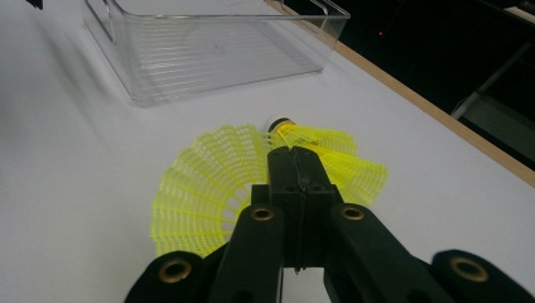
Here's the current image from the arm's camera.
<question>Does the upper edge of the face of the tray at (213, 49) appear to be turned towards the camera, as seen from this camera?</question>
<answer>Yes.</answer>
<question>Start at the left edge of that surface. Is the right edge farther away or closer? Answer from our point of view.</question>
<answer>Farther away.</answer>
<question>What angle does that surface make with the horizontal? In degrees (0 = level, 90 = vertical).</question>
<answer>82 degrees.</answer>
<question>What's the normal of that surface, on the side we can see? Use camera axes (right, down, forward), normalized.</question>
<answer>(0.53, 0.77, -0.34)</answer>
